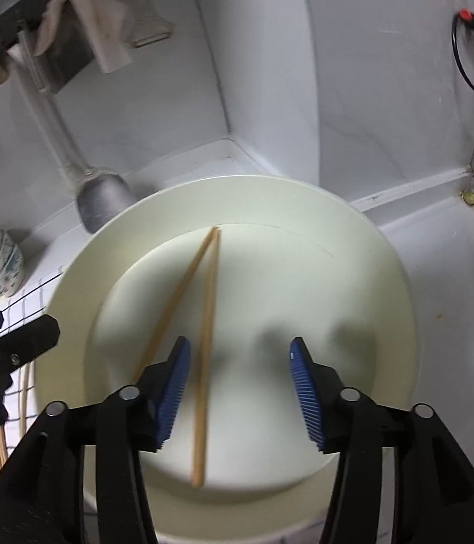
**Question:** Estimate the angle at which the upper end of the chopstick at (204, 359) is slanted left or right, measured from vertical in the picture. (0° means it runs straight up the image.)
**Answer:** Right by 4 degrees

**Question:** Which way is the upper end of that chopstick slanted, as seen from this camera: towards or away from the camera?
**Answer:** Away

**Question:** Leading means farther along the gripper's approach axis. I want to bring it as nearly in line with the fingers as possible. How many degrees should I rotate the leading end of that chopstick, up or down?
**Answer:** Turn it down by 42 degrees

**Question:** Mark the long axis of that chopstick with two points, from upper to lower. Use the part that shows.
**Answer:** (216, 229) and (198, 487)

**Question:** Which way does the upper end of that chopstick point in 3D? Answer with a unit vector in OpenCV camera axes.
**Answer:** x=0.02, y=-0.80, z=0.59

